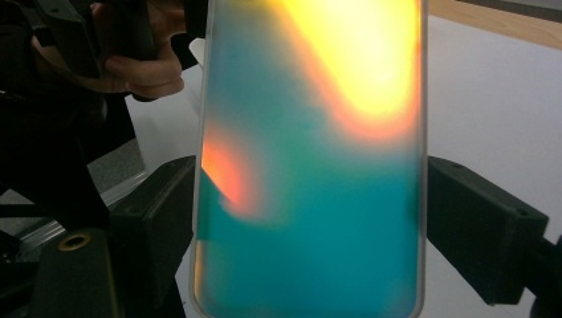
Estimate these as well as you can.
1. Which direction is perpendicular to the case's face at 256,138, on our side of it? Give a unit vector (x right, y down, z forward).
(0.00, -0.05, -1.00)
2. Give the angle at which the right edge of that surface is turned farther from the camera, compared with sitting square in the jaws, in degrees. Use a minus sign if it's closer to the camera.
-1
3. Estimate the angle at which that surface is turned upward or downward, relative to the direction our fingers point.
Up by 21 degrees
